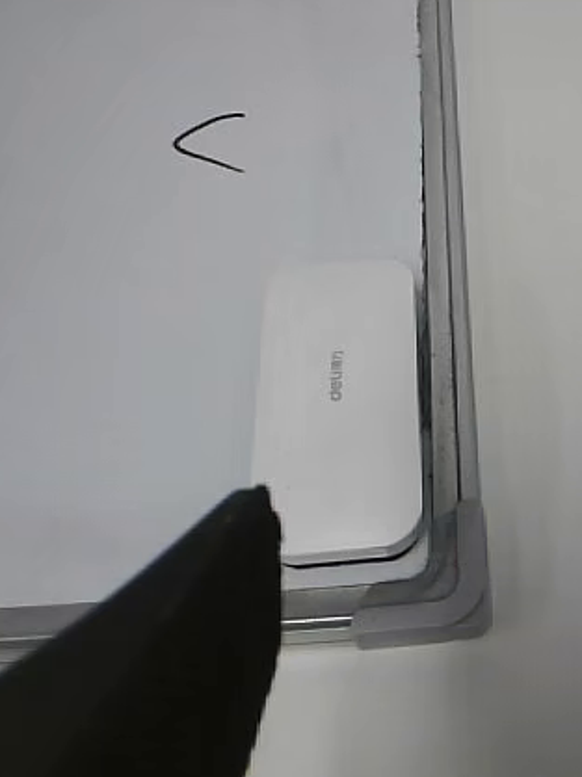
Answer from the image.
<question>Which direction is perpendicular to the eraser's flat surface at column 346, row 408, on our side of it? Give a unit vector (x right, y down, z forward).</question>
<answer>[-0.23, -0.56, -0.80]</answer>
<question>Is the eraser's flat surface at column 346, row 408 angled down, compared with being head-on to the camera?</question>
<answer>no</answer>
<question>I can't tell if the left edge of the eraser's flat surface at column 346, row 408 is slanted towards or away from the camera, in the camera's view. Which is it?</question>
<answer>away</answer>
